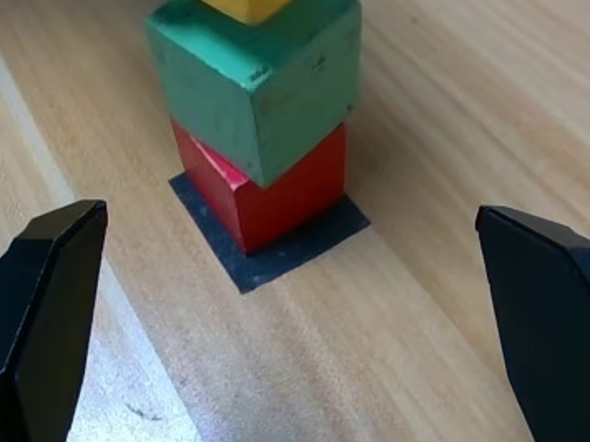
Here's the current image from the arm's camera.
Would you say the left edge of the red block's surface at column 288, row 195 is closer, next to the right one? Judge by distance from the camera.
Yep.
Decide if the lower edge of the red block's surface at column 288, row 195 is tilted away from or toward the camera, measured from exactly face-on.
Away.
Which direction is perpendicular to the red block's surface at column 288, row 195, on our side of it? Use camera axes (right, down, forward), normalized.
x=0.56, y=0.68, z=-0.48
